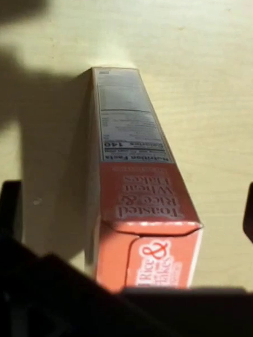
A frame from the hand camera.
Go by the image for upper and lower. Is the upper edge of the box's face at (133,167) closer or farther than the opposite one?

farther

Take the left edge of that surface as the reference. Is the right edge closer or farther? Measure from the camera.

farther

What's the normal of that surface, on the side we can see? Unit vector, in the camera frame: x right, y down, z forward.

[0.07, -0.86, -0.50]

